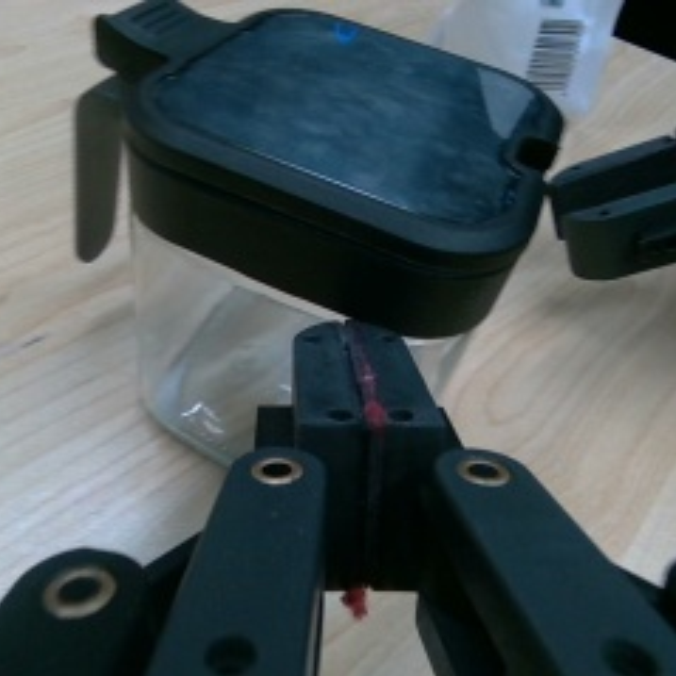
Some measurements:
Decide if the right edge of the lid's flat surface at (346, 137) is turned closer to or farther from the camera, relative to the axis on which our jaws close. farther from the camera
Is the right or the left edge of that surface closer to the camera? the left edge
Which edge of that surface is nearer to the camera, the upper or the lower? the lower edge
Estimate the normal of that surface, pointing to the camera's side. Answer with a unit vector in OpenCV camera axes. [0.22, -0.64, -0.74]
